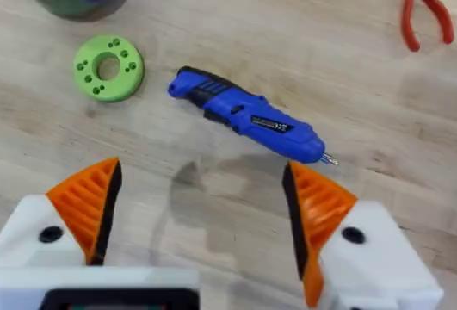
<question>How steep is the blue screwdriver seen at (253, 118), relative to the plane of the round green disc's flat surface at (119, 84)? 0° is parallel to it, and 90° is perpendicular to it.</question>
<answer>3 degrees</answer>
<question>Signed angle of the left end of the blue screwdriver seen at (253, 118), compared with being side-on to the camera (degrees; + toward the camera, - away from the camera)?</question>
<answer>-1</answer>
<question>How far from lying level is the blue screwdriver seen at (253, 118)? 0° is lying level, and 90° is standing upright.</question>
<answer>2 degrees</answer>
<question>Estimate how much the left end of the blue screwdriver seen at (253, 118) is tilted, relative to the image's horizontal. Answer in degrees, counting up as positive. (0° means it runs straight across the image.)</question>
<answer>30</answer>
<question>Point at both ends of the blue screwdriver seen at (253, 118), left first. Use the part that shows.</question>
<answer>(176, 72) and (336, 166)</answer>
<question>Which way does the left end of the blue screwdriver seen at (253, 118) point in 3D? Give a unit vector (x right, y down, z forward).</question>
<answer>[-0.85, -0.52, 0.02]</answer>
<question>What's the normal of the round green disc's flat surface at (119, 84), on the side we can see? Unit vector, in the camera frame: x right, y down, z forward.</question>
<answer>[0.06, -0.03, -1.00]</answer>
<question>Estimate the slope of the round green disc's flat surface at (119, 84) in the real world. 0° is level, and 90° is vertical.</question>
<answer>1 degree</answer>
